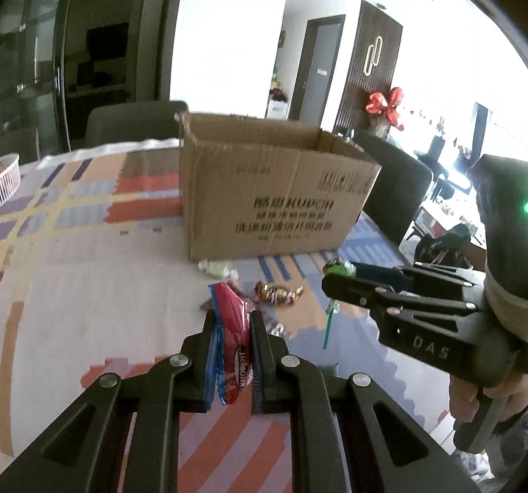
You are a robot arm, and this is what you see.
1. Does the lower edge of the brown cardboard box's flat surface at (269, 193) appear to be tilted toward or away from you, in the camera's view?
away
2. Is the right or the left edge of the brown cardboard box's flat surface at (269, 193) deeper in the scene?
right
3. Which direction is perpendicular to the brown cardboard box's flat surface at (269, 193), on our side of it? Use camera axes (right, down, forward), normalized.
[0.31, 0.70, -0.65]
